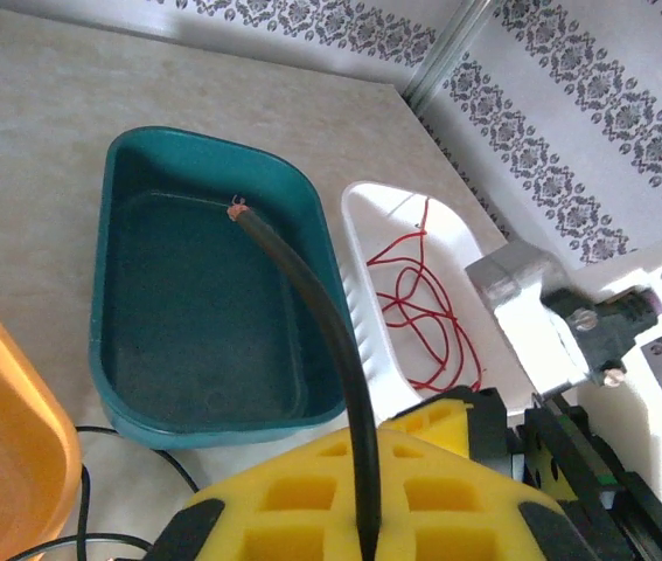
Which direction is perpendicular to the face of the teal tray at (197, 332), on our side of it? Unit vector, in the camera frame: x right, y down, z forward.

x=0.44, y=-0.56, z=-0.70

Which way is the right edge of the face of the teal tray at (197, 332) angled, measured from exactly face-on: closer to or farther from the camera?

Farther from the camera

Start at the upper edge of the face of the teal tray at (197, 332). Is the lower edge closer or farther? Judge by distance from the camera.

Closer

